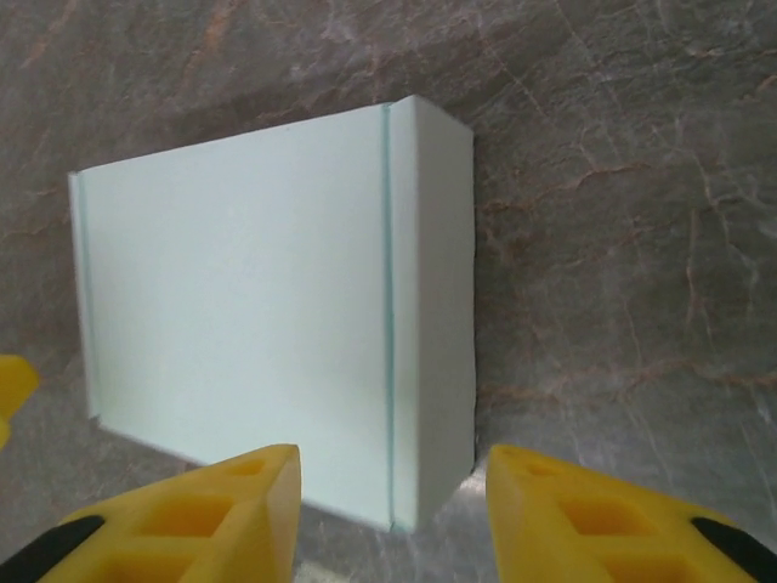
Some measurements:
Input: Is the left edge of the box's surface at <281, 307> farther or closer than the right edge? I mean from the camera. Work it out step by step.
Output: Normal (right, down, forward): (-0.54, 0.09, -0.84)
Result: Farther.
